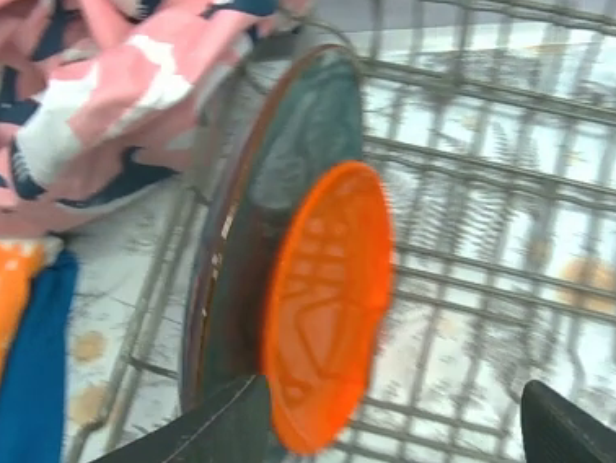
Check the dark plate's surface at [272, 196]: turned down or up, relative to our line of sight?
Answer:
down
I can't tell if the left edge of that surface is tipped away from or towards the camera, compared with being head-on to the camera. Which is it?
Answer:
towards
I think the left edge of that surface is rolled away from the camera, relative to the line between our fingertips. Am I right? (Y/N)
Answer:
N
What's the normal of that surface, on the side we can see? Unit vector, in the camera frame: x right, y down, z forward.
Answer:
x=0.93, y=0.26, z=-0.25
